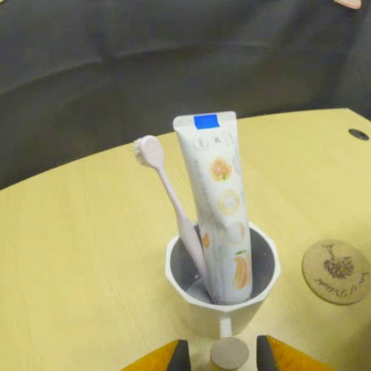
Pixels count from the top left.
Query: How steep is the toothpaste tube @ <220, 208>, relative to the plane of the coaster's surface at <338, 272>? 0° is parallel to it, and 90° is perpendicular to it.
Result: 57°
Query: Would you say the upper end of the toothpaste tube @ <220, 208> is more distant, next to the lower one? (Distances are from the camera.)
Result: nope
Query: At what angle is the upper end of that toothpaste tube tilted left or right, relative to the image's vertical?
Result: 9° left
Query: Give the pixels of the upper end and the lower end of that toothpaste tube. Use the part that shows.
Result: <204, 112> and <235, 303>
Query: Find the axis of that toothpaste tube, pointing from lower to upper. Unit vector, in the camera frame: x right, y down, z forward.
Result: (-0.17, -0.98, -0.13)
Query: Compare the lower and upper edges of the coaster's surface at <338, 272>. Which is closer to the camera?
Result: the lower edge
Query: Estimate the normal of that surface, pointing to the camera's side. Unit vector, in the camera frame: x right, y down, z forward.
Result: (-0.04, -0.76, -0.65)
